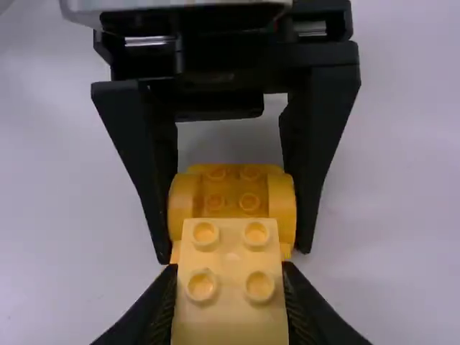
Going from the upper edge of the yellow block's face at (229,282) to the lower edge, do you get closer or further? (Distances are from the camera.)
closer
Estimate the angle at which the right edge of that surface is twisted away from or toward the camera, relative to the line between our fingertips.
away by 1 deg
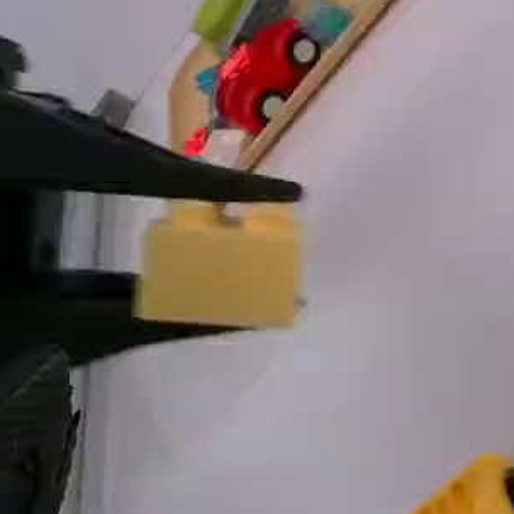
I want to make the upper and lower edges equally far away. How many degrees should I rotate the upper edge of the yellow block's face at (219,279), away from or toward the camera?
turn it away from the camera by 11 deg
